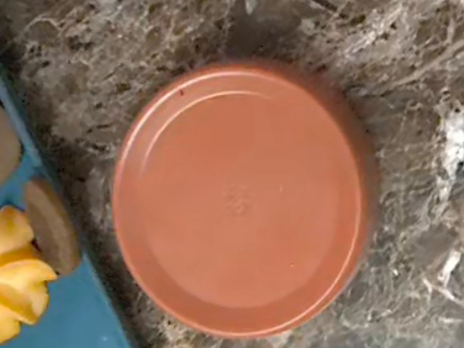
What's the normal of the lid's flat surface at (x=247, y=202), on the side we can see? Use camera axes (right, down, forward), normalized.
[-0.29, 0.12, -0.95]
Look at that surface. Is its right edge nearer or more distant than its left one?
Nearer.
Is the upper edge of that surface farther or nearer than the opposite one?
Nearer.
